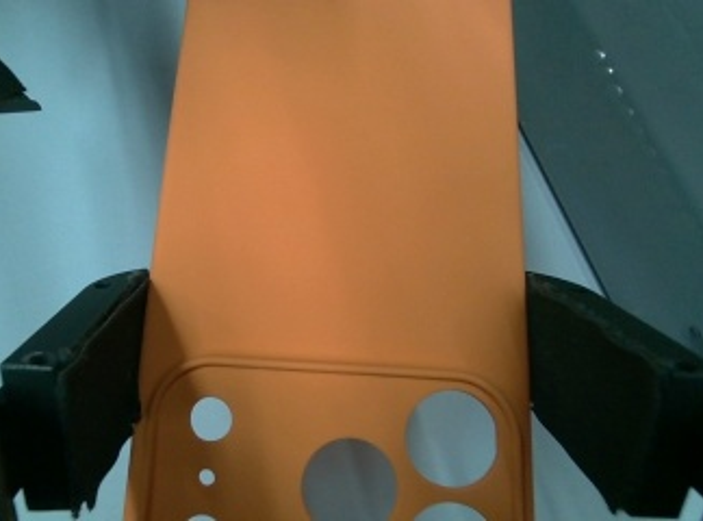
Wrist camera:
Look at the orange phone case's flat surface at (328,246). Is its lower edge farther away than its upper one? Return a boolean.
False
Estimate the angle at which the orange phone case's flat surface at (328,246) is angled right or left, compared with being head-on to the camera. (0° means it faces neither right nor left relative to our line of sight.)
3° right.
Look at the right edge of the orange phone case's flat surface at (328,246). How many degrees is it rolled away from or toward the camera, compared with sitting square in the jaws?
3° toward the camera.
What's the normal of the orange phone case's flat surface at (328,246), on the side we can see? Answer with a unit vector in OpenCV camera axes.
x=0.09, y=-0.24, z=-0.97
